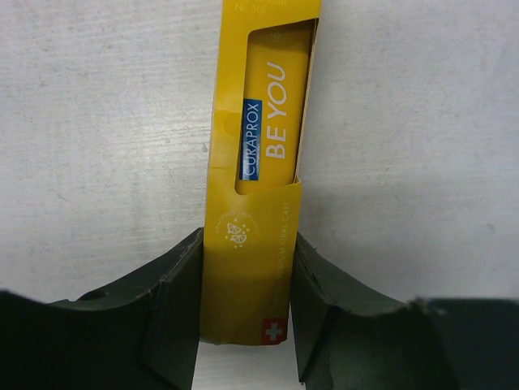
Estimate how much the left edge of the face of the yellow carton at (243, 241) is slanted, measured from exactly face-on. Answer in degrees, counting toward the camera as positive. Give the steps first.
Normal (right, down, forward): x=0.05, y=0.07, z=-1.00
Result: 0

